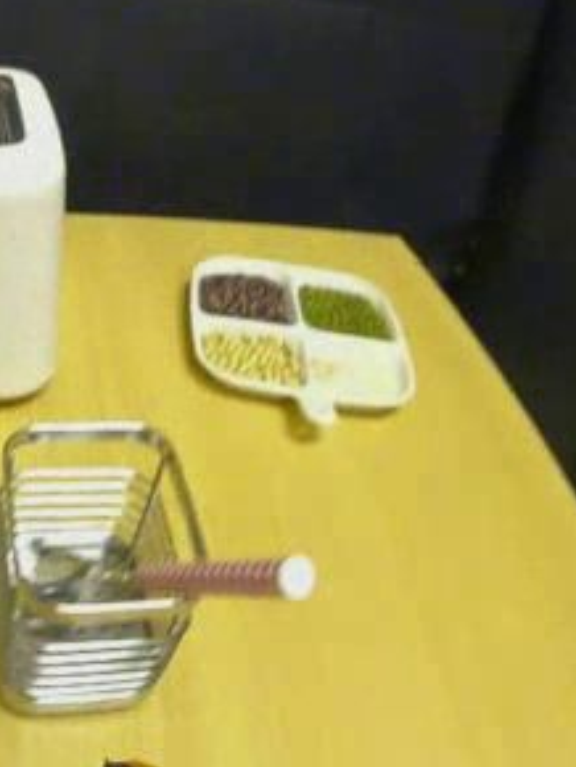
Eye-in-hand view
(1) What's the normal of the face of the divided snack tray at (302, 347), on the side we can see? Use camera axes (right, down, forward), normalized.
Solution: [0.26, -0.74, -0.62]
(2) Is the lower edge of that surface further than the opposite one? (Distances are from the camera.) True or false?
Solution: false
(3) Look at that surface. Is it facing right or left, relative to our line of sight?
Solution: right
